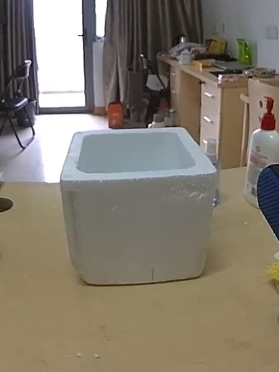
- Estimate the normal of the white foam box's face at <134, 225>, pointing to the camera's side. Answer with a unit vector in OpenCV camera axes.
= (0.10, 0.47, -0.88)
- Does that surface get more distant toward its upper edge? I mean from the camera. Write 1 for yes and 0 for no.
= 0
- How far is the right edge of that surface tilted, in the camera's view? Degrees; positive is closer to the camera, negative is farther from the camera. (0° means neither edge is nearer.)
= -6
